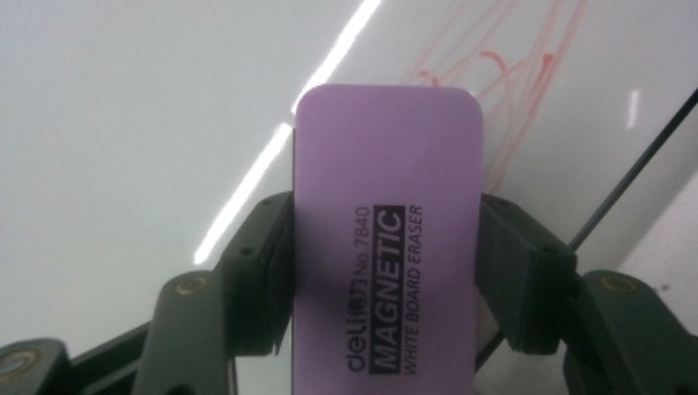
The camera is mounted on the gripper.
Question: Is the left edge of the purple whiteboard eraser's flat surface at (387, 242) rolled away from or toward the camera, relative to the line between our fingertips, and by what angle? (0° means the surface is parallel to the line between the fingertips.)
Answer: 0 degrees

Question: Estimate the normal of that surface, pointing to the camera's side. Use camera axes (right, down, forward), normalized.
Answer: (-0.01, 0.01, -1.00)

